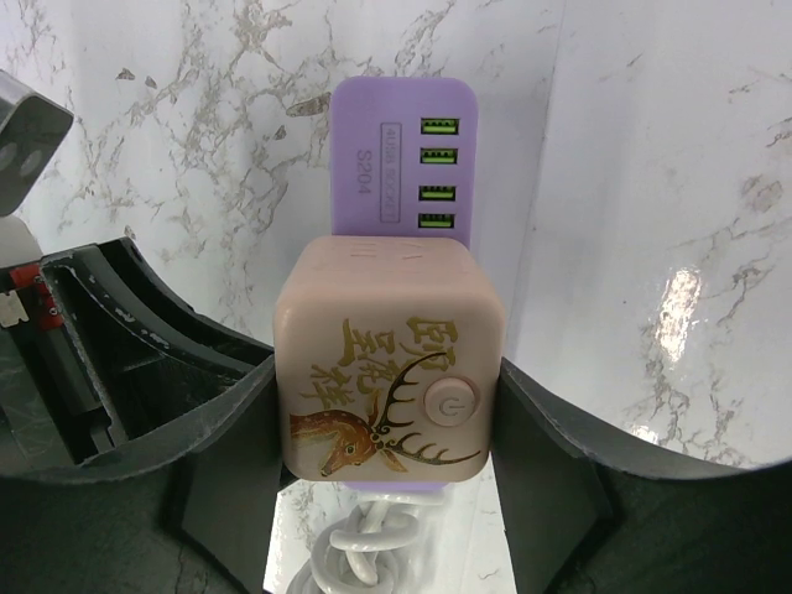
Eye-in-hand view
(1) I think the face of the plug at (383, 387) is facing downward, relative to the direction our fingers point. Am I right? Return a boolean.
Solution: false
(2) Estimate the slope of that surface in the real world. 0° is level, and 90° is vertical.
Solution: 21 degrees
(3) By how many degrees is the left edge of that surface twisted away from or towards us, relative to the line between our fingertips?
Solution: away from us by 2 degrees
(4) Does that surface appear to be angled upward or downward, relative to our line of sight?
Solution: downward
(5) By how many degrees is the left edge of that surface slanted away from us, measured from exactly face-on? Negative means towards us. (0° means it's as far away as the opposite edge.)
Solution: 3
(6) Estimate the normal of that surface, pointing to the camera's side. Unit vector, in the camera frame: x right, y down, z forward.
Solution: [-0.02, 0.25, -0.97]
